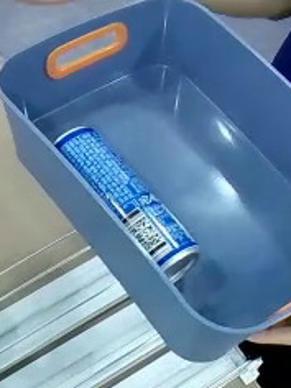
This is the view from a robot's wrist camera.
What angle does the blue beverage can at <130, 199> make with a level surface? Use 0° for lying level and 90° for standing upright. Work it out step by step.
Ends: upper <66, 131>; lower <192, 270>
Axis, lower to upper (right, down, forward): (-0.61, -0.68, 0.41)
Up: (0.10, -0.58, -0.81)
Result: 0 deg
